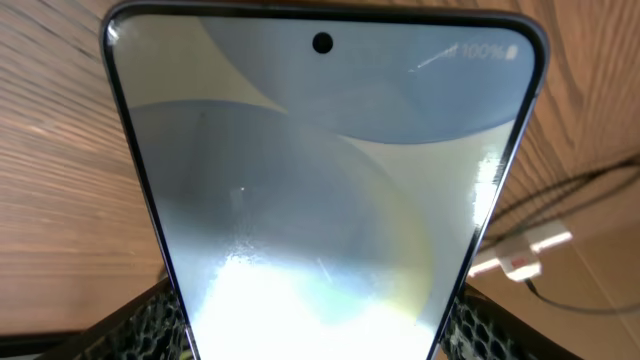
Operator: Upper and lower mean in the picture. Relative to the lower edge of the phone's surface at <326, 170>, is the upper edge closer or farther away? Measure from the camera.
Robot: Closer.
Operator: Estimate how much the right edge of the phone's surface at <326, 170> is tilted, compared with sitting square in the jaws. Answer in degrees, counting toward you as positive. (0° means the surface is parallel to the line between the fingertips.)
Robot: 1
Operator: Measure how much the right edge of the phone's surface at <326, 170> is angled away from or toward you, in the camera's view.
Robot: Toward by 1°.
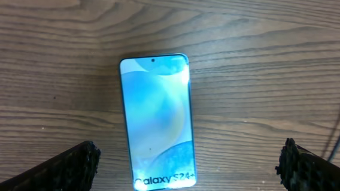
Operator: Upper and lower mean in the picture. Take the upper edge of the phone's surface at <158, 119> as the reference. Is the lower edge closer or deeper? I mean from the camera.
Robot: Deeper.
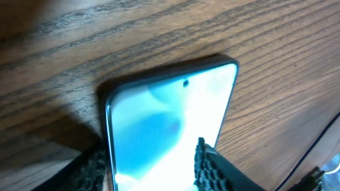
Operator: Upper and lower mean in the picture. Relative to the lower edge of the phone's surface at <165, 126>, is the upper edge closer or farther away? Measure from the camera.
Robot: Closer.
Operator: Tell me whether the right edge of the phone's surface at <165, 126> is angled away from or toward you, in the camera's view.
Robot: Away.
